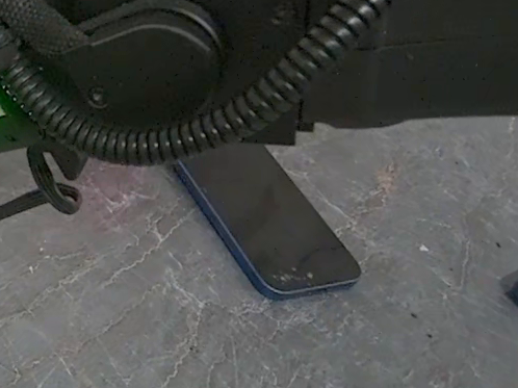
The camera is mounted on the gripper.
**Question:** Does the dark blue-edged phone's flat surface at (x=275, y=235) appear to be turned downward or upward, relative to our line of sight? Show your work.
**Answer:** Normal (right, down, forward): (0.43, -0.67, -0.60)
Result: Upward.

